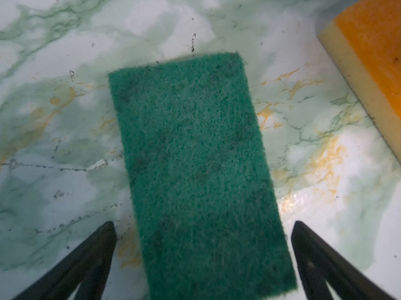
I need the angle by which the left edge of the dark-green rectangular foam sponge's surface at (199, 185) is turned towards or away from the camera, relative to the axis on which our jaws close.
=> 6° towards
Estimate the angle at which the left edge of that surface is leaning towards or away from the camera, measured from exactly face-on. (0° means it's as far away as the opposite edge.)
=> 6° towards
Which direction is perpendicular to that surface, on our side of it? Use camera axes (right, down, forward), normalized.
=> (0.11, -0.01, -0.99)
